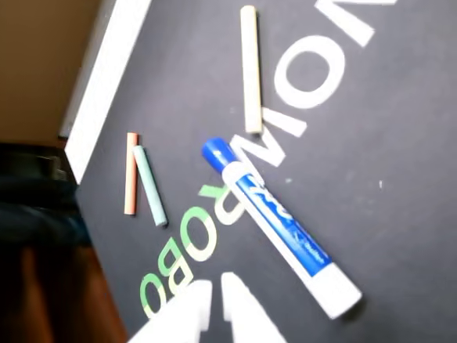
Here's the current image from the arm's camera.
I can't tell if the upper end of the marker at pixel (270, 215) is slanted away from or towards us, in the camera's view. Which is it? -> Away.
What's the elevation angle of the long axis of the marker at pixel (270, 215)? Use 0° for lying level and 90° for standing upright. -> 1°.
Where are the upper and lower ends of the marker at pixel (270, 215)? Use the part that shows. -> (207, 141) and (348, 309)
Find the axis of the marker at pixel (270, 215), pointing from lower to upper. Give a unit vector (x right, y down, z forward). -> x=-0.57, y=-0.69, z=0.45
